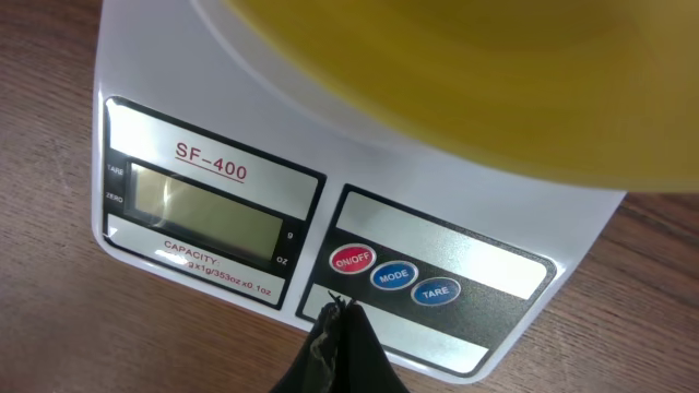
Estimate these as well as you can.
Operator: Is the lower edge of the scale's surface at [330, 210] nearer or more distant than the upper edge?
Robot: more distant
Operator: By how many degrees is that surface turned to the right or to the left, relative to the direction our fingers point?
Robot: 8 degrees left
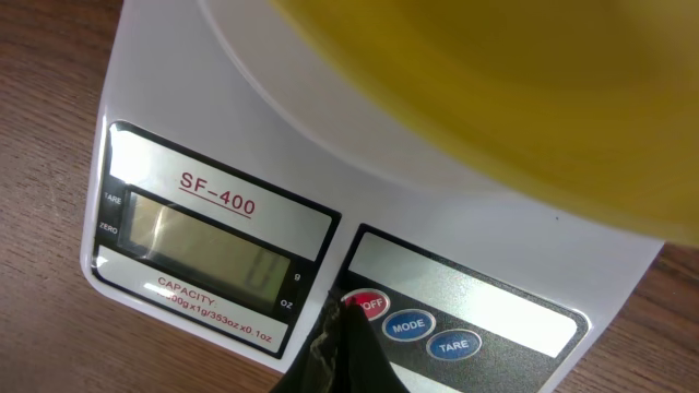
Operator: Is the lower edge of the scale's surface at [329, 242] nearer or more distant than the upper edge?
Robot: more distant
